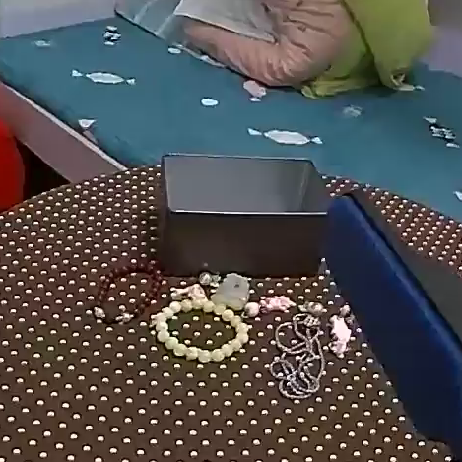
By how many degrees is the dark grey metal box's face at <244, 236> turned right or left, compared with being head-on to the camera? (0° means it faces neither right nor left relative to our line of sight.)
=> 12 deg right
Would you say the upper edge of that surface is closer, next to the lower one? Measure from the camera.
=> yes
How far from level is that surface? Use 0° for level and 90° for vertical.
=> 89 deg
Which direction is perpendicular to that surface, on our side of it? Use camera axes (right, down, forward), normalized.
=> x=0.15, y=0.58, z=-0.80
